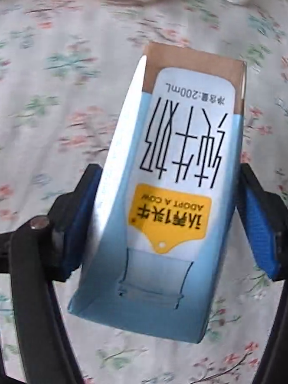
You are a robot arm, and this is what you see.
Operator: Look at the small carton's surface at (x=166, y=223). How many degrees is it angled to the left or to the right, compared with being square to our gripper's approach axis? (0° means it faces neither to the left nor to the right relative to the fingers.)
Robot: 6° right
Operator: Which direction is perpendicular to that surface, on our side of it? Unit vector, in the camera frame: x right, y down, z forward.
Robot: (0.01, -0.15, -0.99)
